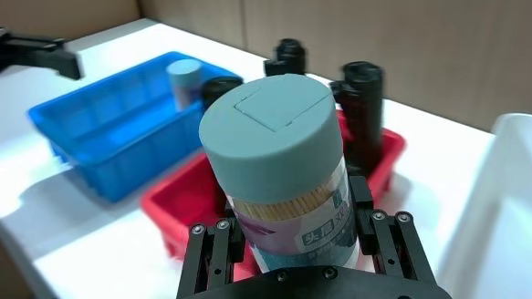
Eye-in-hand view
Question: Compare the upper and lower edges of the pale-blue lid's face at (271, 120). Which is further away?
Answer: upper

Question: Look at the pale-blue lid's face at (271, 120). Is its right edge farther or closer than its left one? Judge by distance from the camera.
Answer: closer

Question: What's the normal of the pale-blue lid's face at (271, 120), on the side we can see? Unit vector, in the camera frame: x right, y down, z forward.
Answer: (-0.19, -0.71, -0.67)

